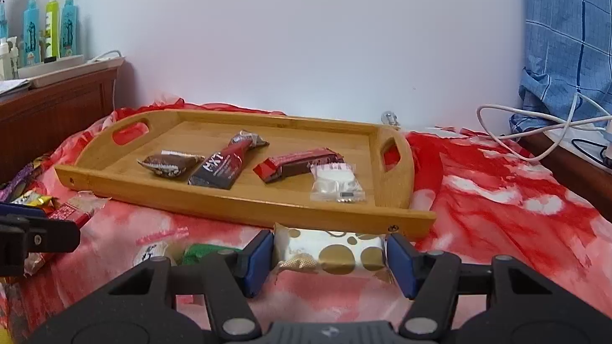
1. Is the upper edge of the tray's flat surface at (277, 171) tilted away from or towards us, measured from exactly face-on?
Away.
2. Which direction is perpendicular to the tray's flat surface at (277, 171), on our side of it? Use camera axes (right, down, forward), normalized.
(0.05, -0.93, -0.36)
